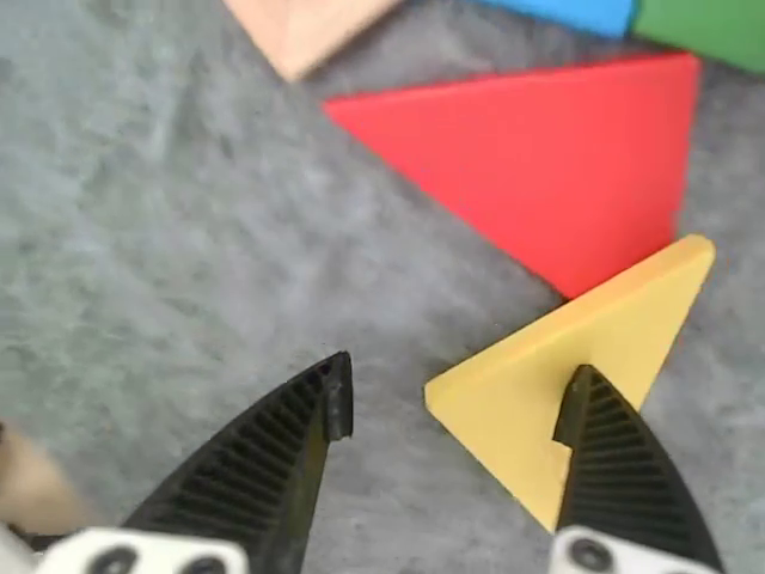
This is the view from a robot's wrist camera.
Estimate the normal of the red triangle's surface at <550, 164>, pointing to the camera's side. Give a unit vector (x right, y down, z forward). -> (0.04, 0.45, -0.89)
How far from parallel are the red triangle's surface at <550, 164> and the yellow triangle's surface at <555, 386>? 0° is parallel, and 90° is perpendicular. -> 7 degrees.
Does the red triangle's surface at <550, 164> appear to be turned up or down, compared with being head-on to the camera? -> Down.
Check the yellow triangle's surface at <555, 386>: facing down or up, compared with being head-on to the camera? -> Down.
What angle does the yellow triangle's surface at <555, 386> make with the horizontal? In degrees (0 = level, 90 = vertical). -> 7 degrees.
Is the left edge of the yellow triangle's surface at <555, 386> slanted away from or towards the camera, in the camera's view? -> Towards the camera.
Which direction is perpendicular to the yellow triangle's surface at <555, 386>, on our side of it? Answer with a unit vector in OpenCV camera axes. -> (0.17, 0.46, -0.87)
